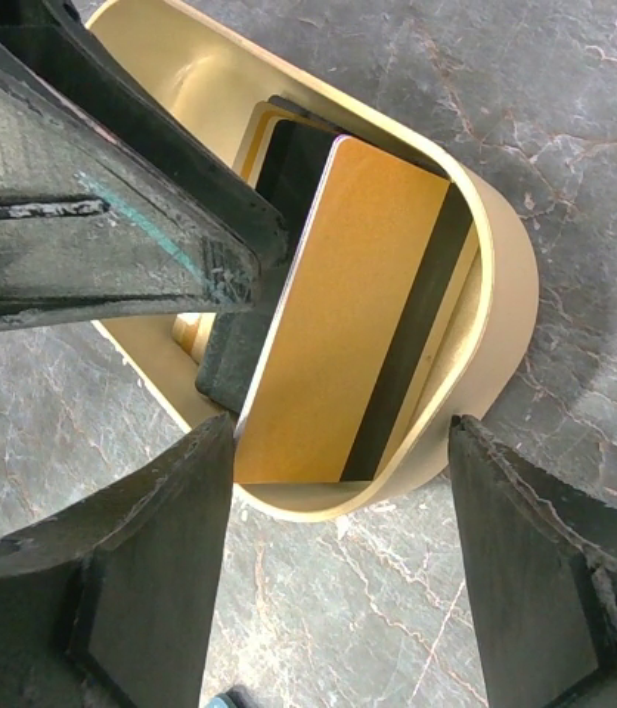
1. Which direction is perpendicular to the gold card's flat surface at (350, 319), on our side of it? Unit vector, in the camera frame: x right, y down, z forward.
(0.48, 0.43, -0.76)
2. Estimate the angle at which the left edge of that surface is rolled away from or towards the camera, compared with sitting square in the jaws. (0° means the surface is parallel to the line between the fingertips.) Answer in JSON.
{"direction": "towards", "degrees": 32}
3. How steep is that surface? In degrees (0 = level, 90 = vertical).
73 deg
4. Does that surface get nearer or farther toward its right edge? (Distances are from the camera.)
Farther
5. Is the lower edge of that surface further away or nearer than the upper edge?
Further away
